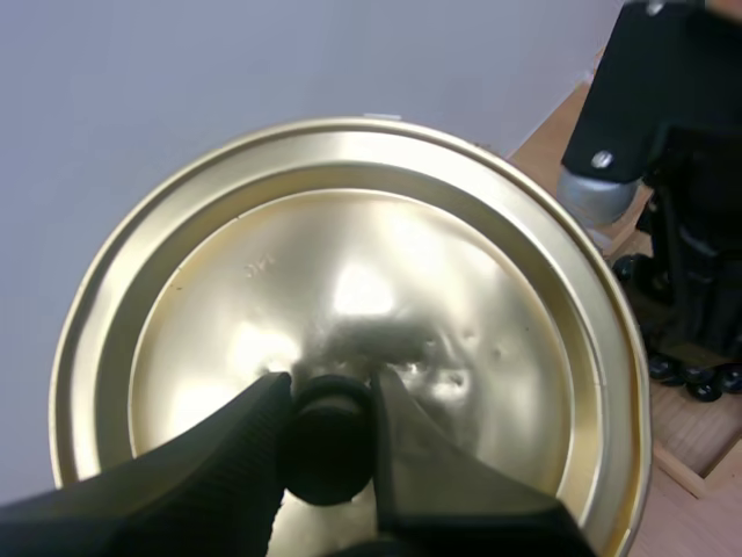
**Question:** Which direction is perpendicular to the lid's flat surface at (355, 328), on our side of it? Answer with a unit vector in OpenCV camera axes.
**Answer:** x=-0.09, y=0.01, z=-1.00

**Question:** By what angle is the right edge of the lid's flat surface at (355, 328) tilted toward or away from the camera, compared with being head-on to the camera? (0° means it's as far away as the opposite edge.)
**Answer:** 7 deg toward the camera

